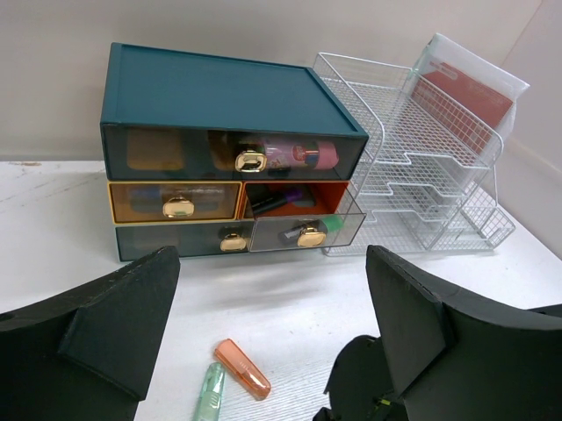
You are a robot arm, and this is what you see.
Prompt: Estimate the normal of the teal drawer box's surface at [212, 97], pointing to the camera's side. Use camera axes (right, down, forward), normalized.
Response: x=0.22, y=-0.73, z=-0.65

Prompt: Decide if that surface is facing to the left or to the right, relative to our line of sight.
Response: To the right

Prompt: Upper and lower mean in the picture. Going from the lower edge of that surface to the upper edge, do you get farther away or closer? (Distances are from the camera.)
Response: Farther away

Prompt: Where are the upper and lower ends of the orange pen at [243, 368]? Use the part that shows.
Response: [220, 343] and [267, 395]

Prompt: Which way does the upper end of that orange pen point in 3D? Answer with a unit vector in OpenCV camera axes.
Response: x=-0.71, y=-0.62, z=0.33

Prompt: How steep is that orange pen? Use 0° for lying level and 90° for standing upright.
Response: 5°

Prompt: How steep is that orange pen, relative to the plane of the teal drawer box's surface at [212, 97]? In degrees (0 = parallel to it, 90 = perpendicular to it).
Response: 5°

